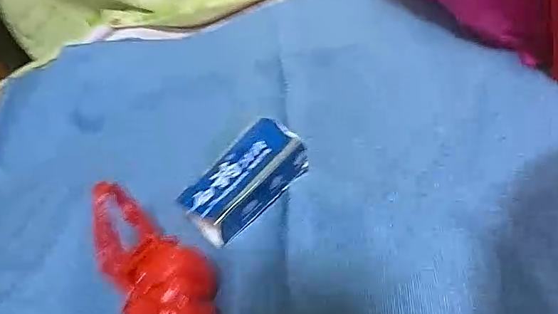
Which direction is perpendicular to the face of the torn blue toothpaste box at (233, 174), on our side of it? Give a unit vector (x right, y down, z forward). [-0.39, -0.66, -0.65]
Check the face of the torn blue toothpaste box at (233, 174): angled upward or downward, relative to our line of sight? up
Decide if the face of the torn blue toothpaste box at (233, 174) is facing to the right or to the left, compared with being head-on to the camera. left
